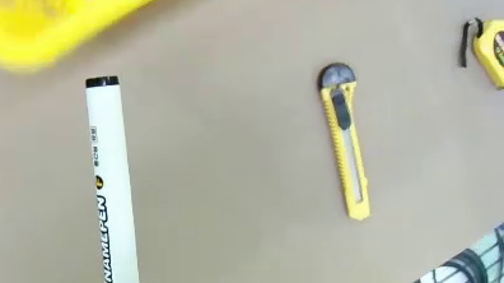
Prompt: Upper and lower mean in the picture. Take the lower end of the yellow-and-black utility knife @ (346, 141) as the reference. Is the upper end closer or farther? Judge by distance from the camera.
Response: closer

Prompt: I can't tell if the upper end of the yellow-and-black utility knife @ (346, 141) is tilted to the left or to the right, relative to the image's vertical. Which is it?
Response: left

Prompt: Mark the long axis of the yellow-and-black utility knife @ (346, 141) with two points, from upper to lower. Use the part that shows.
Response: (329, 64) and (358, 220)

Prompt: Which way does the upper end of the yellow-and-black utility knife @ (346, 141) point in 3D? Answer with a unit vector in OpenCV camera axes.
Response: [-0.22, -0.96, -0.17]

